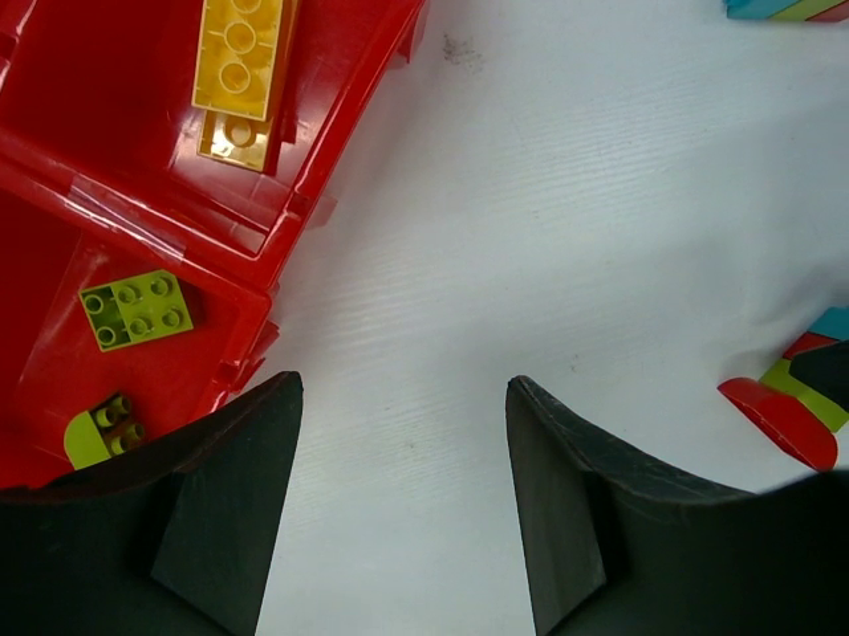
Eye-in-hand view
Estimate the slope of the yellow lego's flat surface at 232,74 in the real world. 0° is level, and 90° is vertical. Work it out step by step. Normal (right, down, forward): [0.09, 0.19, -0.98]
Up: [0.07, 0.19, -0.98]
Result: 1 deg
